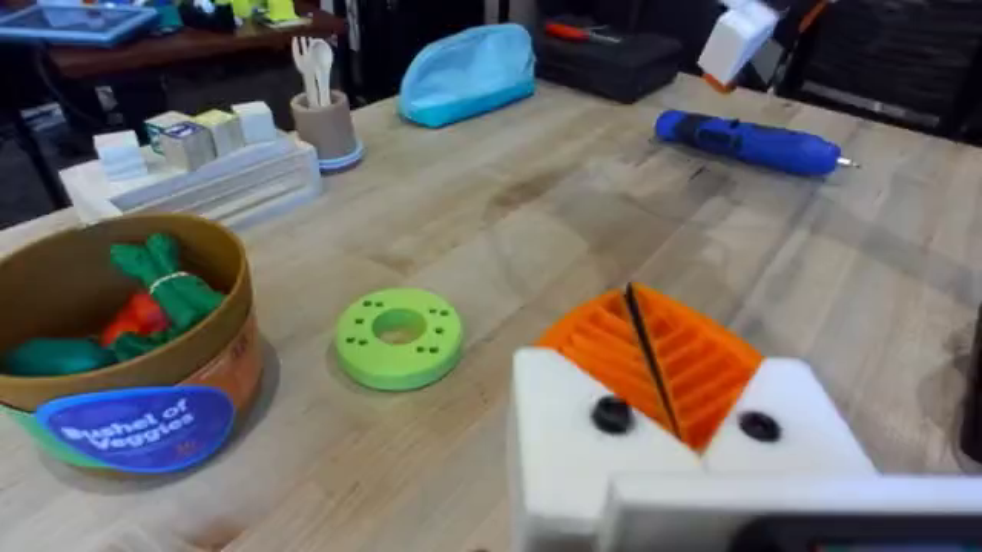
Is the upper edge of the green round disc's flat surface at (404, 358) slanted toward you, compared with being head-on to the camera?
no

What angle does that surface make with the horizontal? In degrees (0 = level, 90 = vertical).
1 deg

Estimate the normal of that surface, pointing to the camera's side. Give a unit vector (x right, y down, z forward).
[0.04, -0.78, -0.62]

